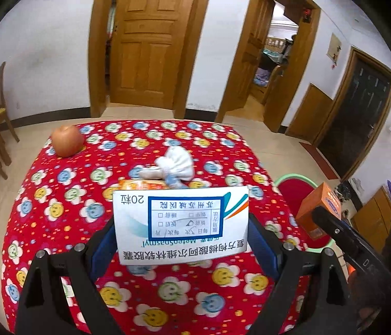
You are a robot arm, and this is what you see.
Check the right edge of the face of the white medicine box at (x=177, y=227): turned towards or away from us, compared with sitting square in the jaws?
away from us

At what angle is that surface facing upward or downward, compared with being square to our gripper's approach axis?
24° upward

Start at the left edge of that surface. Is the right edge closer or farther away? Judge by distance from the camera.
farther away

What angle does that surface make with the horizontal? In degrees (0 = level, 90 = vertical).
36°

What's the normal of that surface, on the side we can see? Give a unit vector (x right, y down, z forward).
[0.27, -0.16, -0.95]

